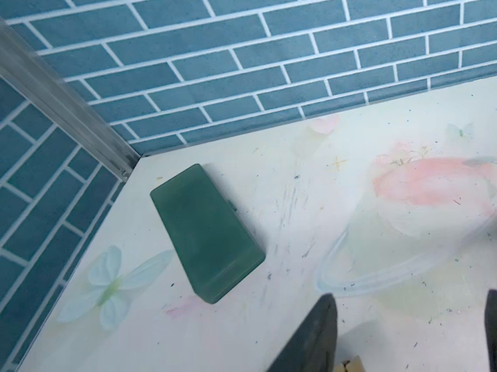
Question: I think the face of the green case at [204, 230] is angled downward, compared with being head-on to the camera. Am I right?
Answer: No.

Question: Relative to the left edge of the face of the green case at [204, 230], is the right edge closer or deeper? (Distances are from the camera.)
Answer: Closer.

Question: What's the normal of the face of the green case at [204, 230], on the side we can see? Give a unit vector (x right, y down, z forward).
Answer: [-0.43, -0.63, -0.65]

